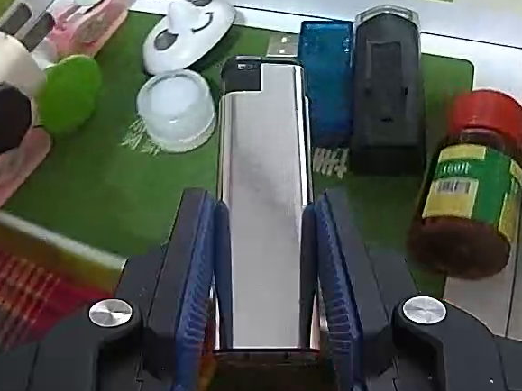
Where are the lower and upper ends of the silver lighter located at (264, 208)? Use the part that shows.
(266, 358) and (262, 56)
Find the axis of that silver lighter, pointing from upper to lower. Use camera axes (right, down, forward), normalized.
[0.01, 0.93, -0.37]
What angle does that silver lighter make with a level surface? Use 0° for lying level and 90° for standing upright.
9°.
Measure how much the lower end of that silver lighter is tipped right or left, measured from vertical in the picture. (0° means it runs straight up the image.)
1° right.
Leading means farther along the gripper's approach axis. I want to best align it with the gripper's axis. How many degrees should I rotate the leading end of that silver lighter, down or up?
Turn it 40° down.
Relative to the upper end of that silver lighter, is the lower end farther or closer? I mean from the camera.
Closer.
